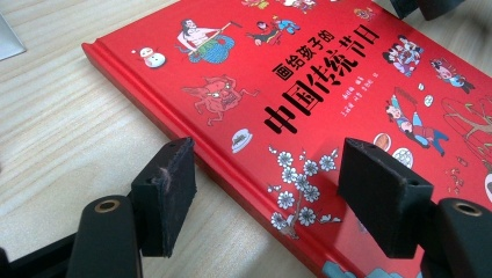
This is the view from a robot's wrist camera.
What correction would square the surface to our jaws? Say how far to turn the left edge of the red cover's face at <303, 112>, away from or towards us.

Turn it 10 degrees away from us

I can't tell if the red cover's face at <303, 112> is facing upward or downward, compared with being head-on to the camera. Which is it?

Up

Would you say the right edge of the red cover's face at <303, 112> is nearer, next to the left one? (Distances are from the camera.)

Nope

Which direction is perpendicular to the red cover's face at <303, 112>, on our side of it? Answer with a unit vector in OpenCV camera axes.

x=0.17, y=-0.45, z=-0.88

